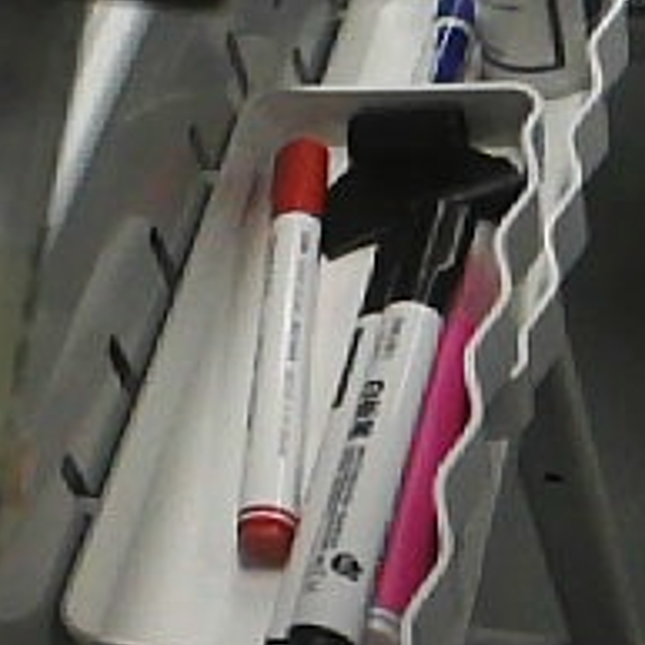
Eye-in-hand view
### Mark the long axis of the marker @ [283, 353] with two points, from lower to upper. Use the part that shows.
[262, 565] and [306, 138]

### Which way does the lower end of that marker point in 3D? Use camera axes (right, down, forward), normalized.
x=-0.06, y=0.74, z=-0.67

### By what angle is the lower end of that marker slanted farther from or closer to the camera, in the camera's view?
42 degrees closer

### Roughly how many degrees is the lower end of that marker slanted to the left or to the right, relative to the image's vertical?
6 degrees left

